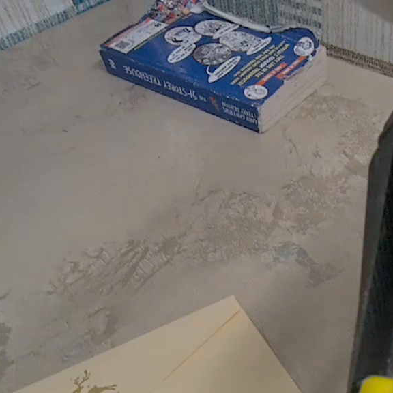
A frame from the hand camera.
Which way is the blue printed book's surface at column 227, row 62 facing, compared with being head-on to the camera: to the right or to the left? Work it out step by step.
Normal (right, down, forward): [-0.24, -0.76, -0.60]
Result: left
